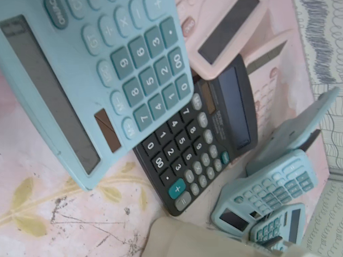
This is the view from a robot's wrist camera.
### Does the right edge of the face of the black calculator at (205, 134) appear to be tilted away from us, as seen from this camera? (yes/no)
yes

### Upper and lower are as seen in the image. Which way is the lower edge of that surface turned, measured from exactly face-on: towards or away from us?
away

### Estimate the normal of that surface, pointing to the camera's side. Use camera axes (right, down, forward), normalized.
x=0.64, y=0.13, z=-0.76

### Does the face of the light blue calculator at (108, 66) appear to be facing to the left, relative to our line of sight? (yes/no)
no

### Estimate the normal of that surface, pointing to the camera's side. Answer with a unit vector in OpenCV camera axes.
x=0.67, y=0.10, z=-0.74

